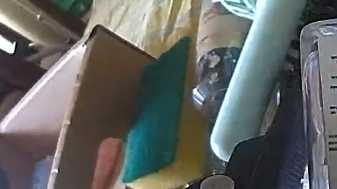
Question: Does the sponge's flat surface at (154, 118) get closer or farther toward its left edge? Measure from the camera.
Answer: farther

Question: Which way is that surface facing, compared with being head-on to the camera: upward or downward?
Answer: up

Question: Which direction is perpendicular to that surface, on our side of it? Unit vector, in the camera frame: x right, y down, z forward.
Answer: x=-0.82, y=-0.38, z=-0.43

